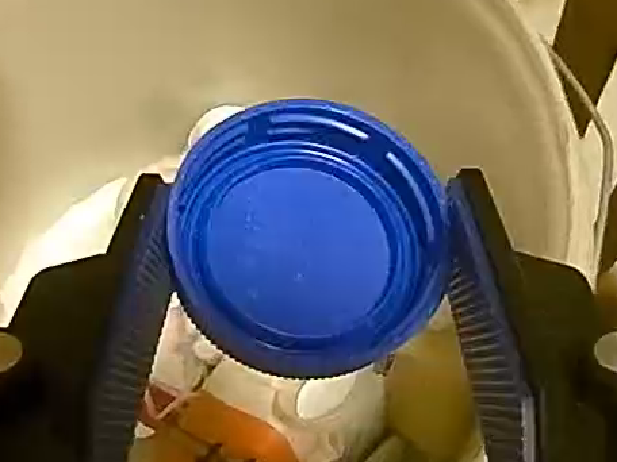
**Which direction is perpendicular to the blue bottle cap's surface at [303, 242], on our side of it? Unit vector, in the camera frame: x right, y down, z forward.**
[0.01, -0.20, -0.98]

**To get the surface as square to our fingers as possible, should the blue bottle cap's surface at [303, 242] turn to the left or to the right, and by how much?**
0 deg

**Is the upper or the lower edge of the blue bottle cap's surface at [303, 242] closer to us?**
lower

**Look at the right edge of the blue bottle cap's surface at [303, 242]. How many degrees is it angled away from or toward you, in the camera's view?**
0 deg

